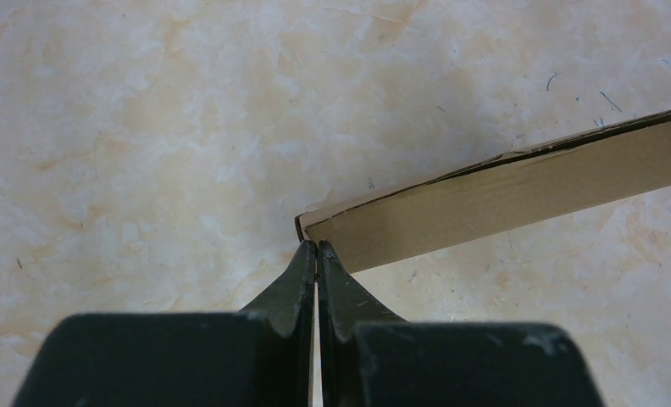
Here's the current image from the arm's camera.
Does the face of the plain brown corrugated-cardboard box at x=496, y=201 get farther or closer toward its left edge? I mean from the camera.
Closer.
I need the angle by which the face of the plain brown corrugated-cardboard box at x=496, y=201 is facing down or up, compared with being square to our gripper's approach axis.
34 degrees up.
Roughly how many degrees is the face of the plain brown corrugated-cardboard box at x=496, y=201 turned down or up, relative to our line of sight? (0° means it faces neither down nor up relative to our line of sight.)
18 degrees down.
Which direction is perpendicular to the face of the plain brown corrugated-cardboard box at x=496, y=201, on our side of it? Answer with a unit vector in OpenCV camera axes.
x=0.14, y=0.27, z=-0.95
